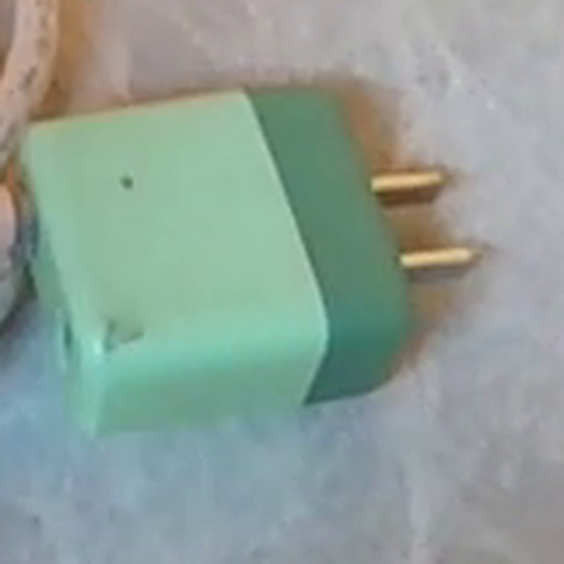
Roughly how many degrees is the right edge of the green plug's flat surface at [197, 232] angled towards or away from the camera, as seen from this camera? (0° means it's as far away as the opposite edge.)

Away from the camera by 2°

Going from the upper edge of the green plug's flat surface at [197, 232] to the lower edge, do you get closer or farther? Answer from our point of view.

Closer

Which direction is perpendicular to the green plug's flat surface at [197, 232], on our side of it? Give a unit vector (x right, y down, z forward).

[0.09, -0.48, -0.87]

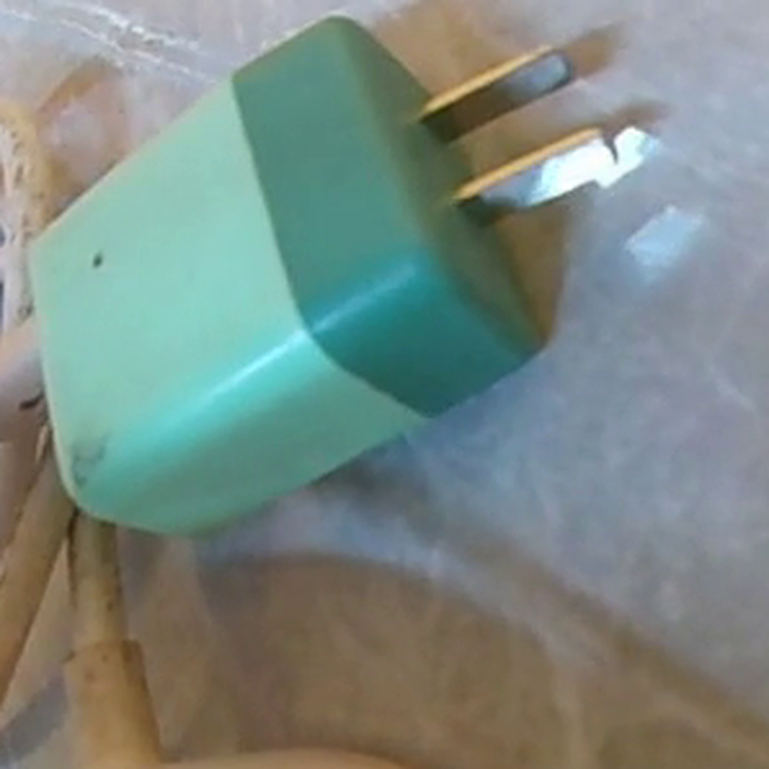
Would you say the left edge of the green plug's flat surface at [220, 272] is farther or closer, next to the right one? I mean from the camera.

Farther

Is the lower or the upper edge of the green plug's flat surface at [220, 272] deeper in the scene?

The upper edge

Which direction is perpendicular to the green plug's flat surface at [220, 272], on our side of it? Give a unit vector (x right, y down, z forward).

[-0.53, -0.28, -0.80]

